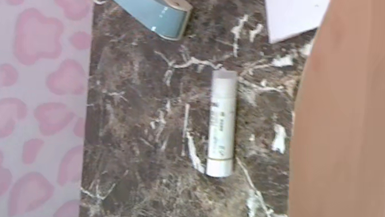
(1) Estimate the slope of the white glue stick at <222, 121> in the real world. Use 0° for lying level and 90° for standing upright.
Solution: 1°
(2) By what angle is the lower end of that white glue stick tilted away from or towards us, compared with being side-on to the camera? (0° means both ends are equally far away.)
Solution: 7° away from us
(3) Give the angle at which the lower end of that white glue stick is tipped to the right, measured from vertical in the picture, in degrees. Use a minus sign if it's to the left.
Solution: -3
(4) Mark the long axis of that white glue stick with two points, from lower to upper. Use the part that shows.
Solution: <219, 177> and <224, 70>
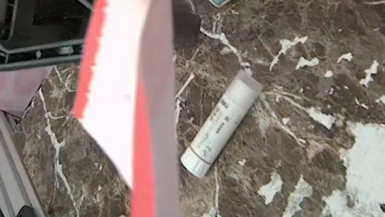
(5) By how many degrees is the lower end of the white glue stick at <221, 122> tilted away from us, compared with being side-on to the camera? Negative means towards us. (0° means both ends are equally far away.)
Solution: 9
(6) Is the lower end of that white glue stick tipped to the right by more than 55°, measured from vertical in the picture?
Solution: no
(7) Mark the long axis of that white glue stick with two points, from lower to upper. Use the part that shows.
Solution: <190, 172> and <251, 74>
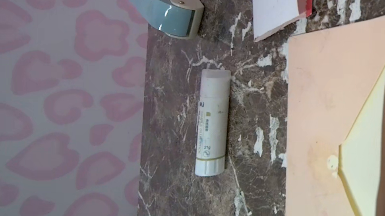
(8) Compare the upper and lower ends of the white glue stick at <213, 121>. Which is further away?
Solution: the lower end
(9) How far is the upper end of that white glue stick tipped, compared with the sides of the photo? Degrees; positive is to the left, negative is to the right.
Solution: -4
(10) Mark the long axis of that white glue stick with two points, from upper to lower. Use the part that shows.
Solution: <217, 69> and <209, 176>
